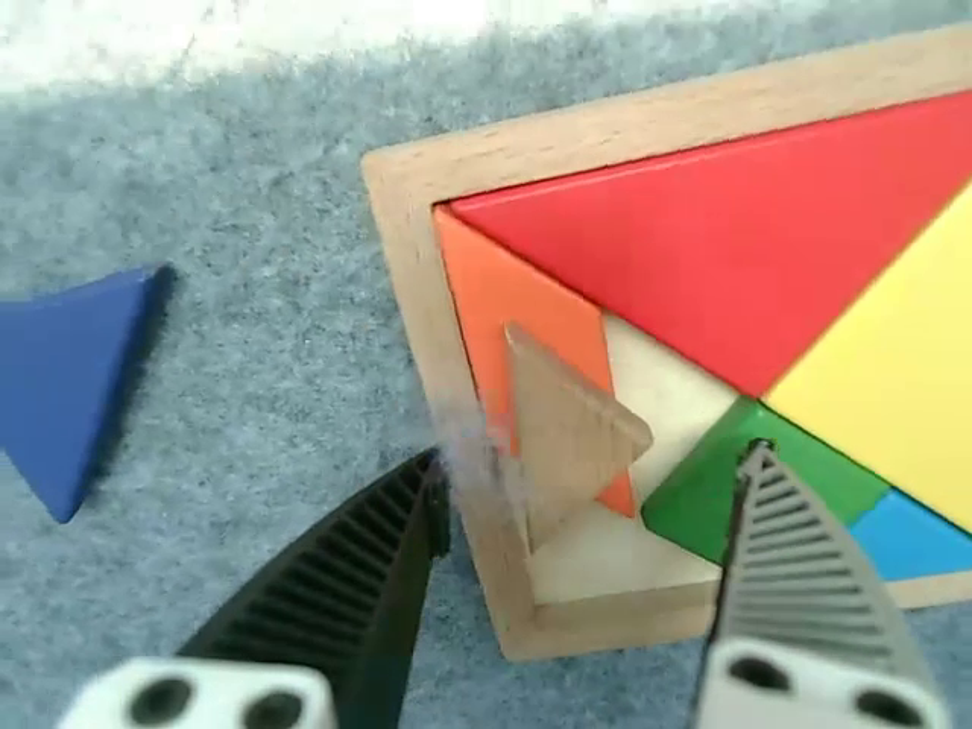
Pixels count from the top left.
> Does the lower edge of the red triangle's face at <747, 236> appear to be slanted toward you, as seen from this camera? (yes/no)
No
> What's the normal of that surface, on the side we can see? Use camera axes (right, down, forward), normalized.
[-0.02, 0.41, -0.91]
